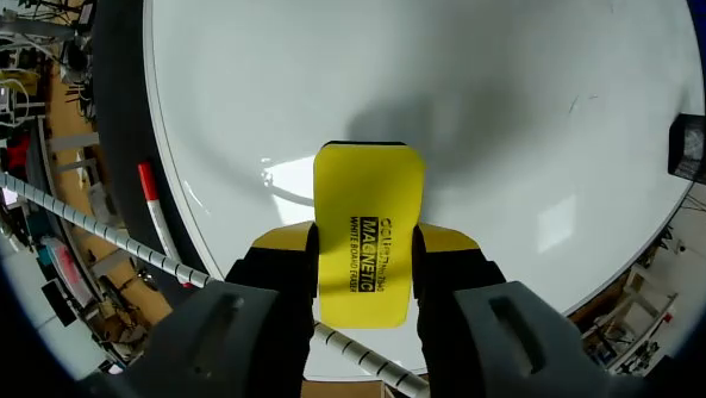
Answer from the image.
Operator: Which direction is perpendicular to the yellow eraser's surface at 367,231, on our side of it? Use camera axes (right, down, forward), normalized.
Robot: (-0.05, 0.30, -0.95)
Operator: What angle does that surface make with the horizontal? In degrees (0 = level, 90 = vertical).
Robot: 5 degrees
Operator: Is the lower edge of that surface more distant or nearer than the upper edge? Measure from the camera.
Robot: more distant
